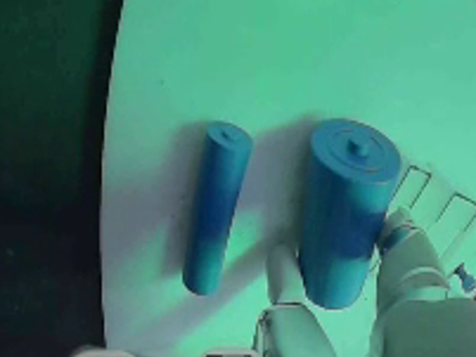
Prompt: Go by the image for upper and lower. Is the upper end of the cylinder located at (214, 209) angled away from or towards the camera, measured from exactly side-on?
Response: towards

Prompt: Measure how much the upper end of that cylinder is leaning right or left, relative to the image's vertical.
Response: 12° right

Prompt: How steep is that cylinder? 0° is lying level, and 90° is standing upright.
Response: 0°

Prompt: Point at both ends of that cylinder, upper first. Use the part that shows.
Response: (234, 126) and (198, 293)

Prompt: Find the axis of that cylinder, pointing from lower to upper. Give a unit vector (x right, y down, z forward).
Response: (0.27, -0.85, -0.46)

